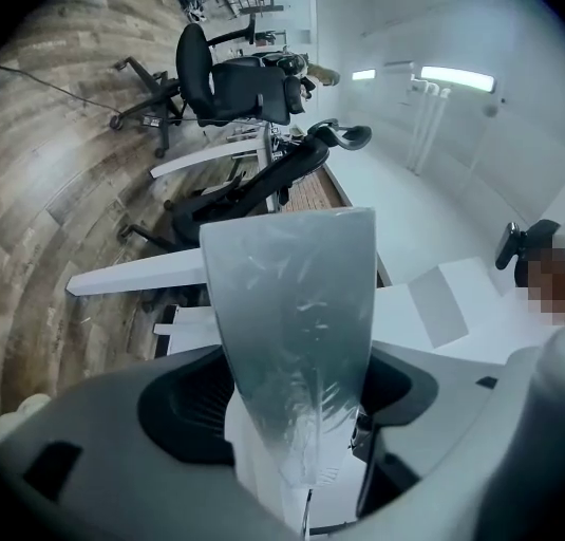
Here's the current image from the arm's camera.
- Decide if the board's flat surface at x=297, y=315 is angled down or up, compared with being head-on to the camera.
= Down.
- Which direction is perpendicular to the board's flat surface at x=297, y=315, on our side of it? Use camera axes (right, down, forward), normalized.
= (-0.02, 0.14, -0.99)
